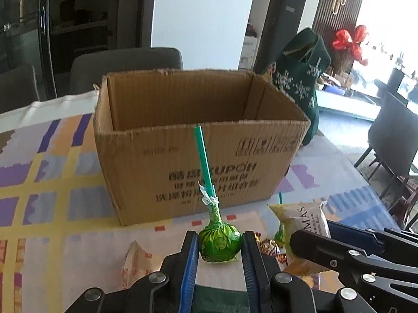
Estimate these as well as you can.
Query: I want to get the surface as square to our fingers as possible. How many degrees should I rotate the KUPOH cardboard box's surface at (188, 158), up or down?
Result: Turn it 37 degrees up.
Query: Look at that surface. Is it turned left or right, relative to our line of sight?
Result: Right.
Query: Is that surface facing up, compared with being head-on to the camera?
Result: Nope.
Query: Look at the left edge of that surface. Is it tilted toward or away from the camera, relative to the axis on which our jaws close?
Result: Toward the camera.
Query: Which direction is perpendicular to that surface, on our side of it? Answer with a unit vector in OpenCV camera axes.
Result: [0.29, 0.67, -0.68]
